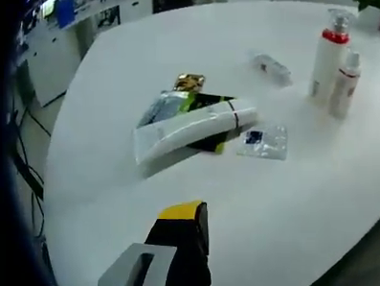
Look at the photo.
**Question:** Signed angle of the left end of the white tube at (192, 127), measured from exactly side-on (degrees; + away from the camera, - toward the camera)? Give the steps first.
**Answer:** Ends: left (132, 150); right (254, 105)
Axis, right to left (right, down, forward): (-0.94, 0.34, 0.01)
Result: -2

